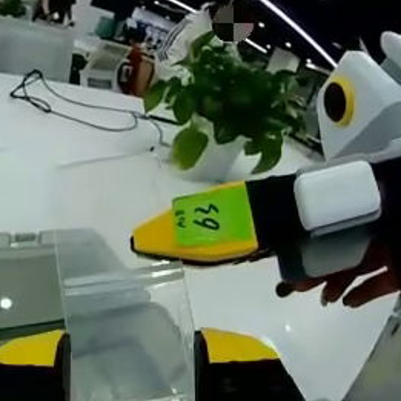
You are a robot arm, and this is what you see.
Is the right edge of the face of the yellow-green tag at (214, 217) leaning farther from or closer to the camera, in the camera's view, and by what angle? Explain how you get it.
Normal (right, down, forward): (-0.12, -0.17, -0.98)
Result: closer by 4°
